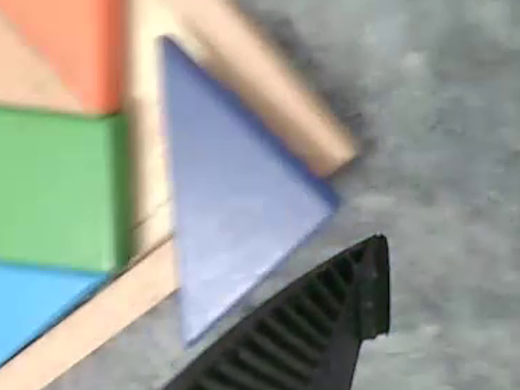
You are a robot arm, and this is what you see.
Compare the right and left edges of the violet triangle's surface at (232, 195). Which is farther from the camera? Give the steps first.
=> Normal (right, down, forward): [-0.33, 0.18, -0.93]
Result: The left edge.
